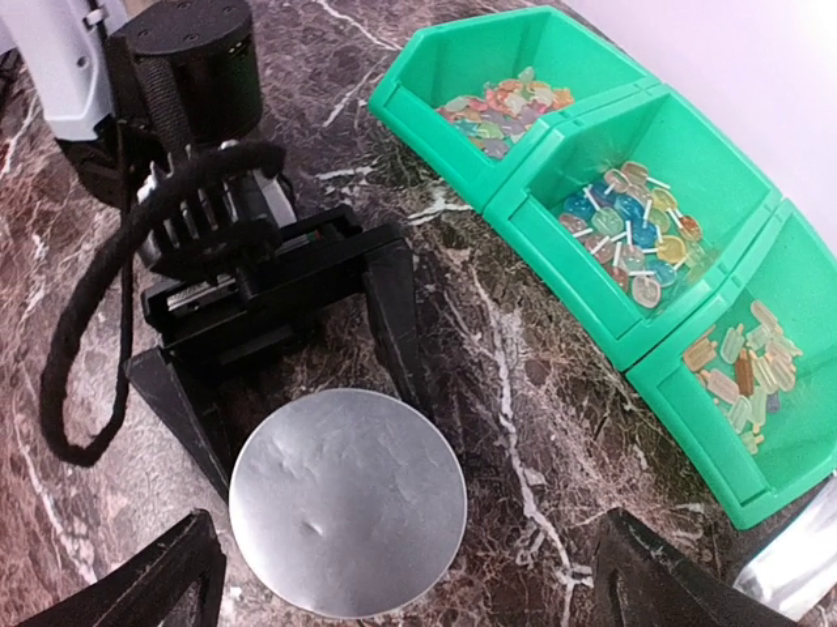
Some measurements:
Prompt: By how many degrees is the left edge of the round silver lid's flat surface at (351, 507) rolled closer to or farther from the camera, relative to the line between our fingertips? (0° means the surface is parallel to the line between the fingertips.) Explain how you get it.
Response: Normal (right, down, forward): (0.08, -0.46, -0.88)
Line between the fingertips: (1.00, -0.01, 0.02)
Result: closer to the camera by 4 deg

